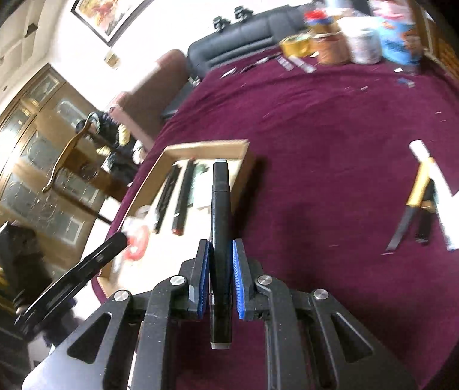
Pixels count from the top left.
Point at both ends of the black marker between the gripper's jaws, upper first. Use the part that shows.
(220, 158) and (221, 349)
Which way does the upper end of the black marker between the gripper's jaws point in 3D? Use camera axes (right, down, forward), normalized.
(-0.03, -0.85, 0.52)
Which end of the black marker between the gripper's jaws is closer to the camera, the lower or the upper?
The lower end
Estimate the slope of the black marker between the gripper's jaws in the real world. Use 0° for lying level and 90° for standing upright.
2 deg
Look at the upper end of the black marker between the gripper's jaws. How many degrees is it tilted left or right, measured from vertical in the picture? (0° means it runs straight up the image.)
0 deg
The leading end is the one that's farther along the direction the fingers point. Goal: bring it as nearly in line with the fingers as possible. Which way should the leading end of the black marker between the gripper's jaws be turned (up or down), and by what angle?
Turn it 45 deg down
